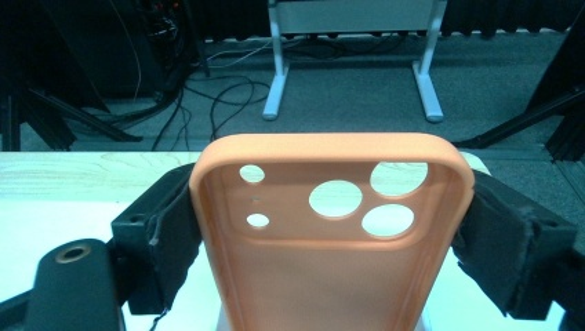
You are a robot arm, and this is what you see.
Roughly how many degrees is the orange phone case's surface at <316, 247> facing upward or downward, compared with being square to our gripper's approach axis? 11 degrees downward.
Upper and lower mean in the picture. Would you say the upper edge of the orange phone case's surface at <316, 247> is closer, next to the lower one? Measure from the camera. Yes.
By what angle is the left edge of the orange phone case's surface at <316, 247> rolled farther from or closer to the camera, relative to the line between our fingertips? 3 degrees farther from the camera.
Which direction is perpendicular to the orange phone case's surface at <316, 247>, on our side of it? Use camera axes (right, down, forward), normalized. (-0.05, 0.48, -0.88)
